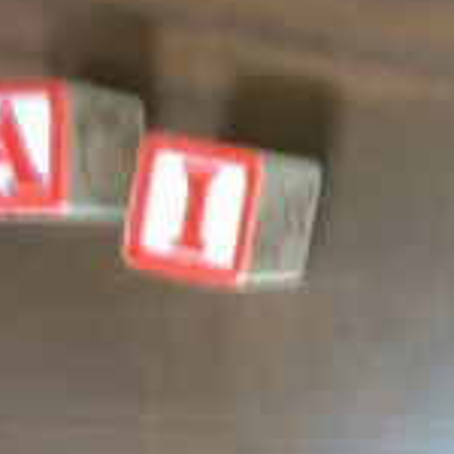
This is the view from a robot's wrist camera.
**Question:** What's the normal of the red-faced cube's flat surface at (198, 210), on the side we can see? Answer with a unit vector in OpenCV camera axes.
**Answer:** x=-0.49, y=-0.02, z=-0.87

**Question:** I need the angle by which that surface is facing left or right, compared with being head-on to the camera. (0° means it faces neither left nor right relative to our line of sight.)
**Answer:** 31 degrees left.

